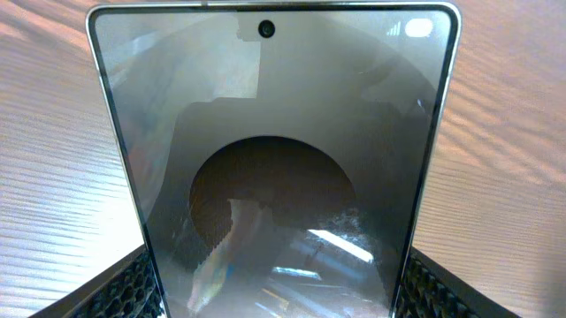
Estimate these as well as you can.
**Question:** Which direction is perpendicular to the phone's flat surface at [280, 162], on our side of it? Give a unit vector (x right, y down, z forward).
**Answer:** [-0.03, 0.38, -0.93]

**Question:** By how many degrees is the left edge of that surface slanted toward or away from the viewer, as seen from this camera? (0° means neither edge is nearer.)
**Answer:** Away by 2°

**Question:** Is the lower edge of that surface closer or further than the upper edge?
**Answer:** Further

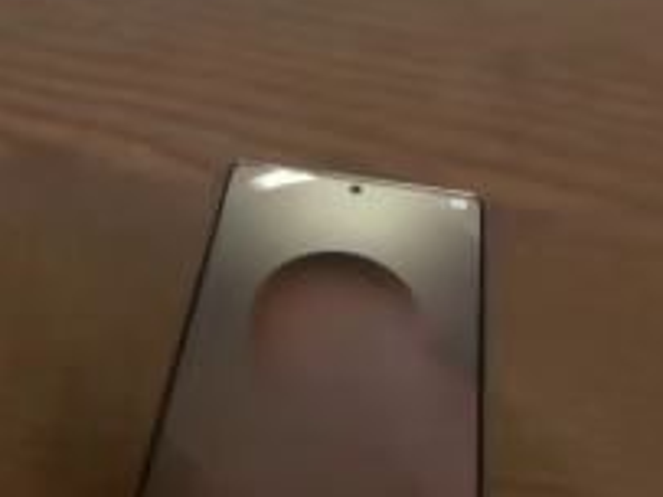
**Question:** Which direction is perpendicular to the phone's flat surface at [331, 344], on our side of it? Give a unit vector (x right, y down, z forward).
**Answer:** [0.10, -0.61, -0.78]

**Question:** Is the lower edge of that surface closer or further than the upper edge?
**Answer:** Closer

